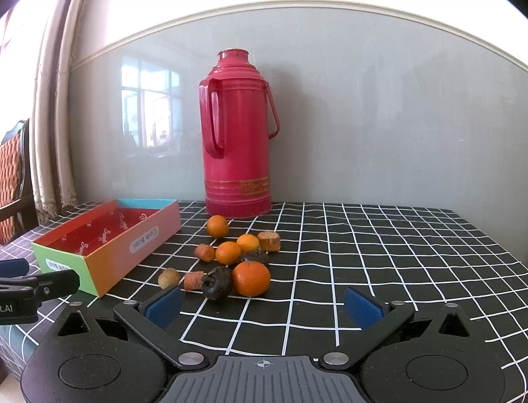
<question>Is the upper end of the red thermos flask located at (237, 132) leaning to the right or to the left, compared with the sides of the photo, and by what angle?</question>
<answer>Left by 1 deg</answer>
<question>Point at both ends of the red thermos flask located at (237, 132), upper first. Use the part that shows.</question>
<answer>(237, 48) and (239, 218)</answer>
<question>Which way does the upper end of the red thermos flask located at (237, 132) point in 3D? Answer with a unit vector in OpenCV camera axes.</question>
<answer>x=0.00, y=-0.96, z=-0.26</answer>
